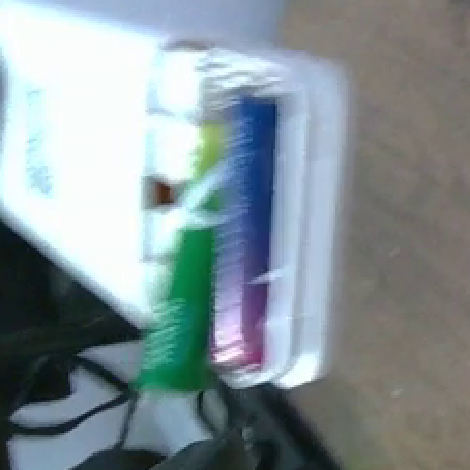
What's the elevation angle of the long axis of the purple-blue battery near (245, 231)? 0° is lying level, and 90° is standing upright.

8 degrees

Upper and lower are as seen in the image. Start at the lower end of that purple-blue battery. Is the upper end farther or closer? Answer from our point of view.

closer

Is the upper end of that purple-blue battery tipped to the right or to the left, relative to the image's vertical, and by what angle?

right by 4 degrees

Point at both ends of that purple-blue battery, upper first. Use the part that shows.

(256, 95) and (235, 369)

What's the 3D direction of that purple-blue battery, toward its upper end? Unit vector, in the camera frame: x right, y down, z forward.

(0.06, -0.97, -0.25)

